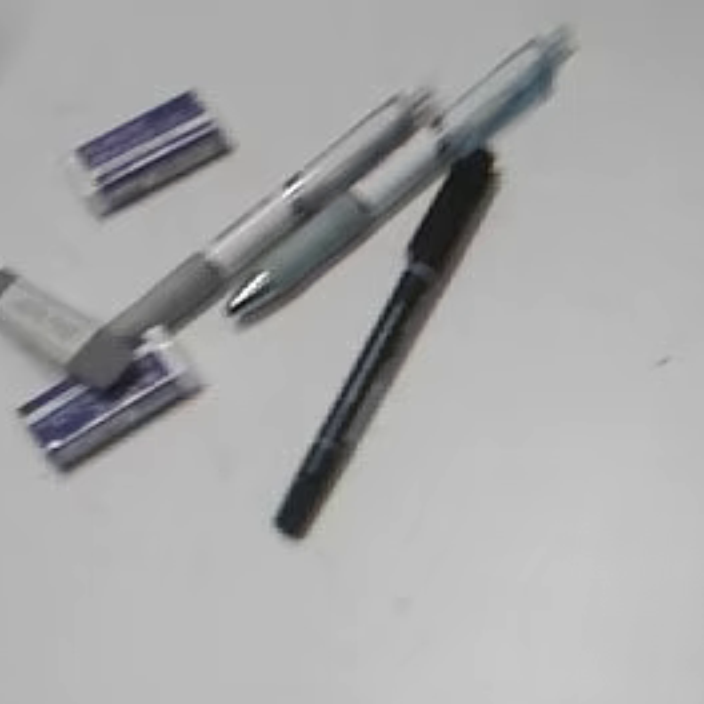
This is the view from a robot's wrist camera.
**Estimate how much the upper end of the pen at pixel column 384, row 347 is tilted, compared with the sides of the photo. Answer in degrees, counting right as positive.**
27

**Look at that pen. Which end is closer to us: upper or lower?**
lower

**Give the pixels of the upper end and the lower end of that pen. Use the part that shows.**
column 484, row 151 and column 288, row 535

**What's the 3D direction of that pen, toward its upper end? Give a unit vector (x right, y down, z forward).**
(0.43, -0.80, 0.42)

